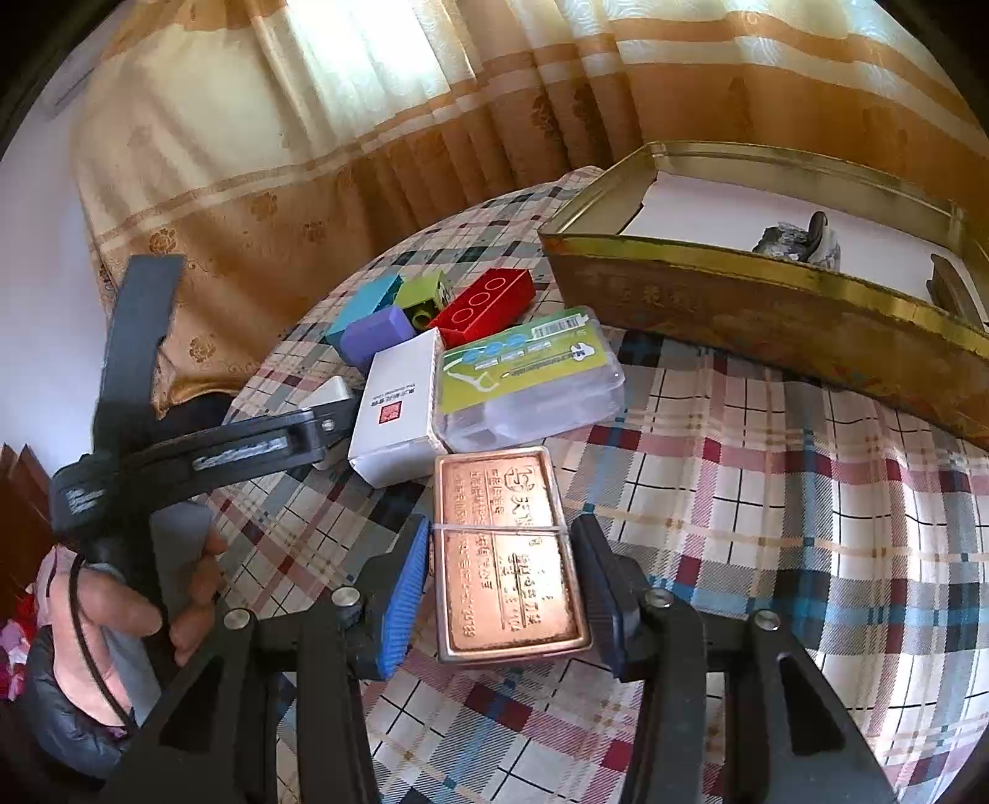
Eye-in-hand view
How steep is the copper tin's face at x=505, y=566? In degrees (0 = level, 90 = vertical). 14°
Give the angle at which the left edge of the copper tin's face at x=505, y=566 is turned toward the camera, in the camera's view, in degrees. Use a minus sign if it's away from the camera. -5
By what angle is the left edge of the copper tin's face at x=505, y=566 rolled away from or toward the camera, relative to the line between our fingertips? Away by 6°
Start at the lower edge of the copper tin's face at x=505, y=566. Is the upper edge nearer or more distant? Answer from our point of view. More distant
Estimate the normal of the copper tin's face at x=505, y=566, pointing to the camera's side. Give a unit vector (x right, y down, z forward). (-0.11, -0.72, -0.69)
